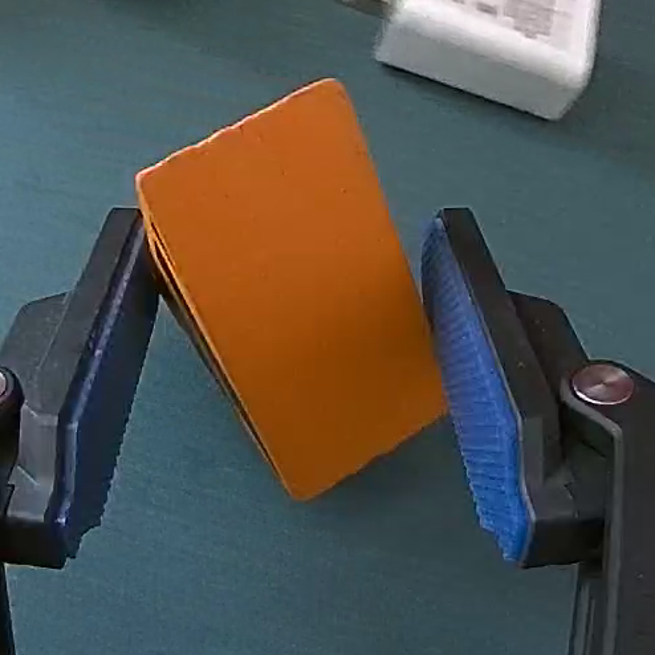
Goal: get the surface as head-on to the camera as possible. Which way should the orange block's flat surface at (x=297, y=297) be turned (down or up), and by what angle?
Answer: turn it up by 23 degrees
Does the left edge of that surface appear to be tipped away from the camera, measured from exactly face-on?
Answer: no
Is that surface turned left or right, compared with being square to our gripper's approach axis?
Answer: right
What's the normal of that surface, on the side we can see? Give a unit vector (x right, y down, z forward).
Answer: x=0.41, y=0.39, z=-0.82
